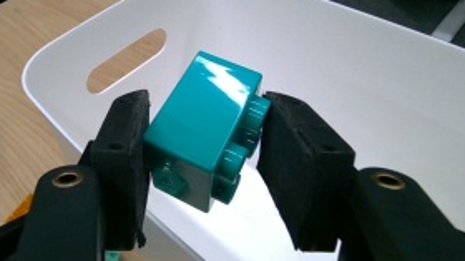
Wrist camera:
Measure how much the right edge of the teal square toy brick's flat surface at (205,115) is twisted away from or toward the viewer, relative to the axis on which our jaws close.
5° toward the viewer
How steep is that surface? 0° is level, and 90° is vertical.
11°
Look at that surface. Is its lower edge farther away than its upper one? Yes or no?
no
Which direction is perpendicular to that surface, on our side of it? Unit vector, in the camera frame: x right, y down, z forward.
(0.05, -0.48, -0.88)
